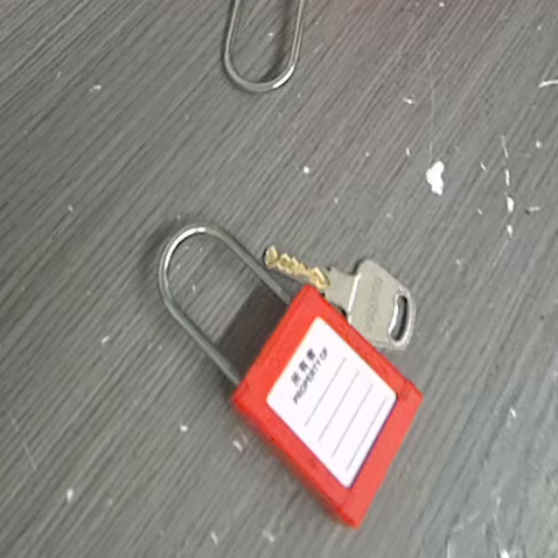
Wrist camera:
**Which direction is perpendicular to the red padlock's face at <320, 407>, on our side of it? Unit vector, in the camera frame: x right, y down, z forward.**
(0.17, -0.16, -0.97)

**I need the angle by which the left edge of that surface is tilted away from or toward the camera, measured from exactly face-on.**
Toward by 12°

